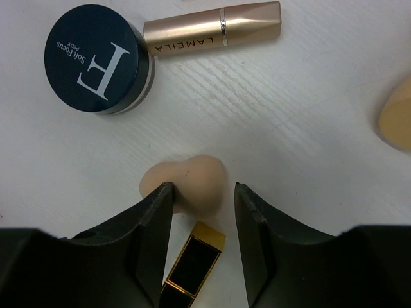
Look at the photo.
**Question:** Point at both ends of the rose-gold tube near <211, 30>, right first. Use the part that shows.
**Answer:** <281, 19> and <144, 40>

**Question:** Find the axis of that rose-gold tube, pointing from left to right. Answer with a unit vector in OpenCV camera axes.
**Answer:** [0.98, -0.06, -0.18]

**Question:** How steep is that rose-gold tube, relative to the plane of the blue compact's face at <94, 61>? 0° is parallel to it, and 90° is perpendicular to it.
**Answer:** 0°.

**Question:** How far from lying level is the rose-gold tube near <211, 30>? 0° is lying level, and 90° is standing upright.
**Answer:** 0°.

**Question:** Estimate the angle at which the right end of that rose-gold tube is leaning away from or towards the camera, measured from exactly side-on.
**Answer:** Towards by 7°.

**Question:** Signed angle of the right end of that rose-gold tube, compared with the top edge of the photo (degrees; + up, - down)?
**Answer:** 9

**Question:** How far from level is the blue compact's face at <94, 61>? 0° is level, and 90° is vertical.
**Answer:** 2°.

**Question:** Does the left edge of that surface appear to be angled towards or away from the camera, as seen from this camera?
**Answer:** Away.

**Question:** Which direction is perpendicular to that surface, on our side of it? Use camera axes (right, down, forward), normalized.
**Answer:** [-0.17, 0.13, -0.98]

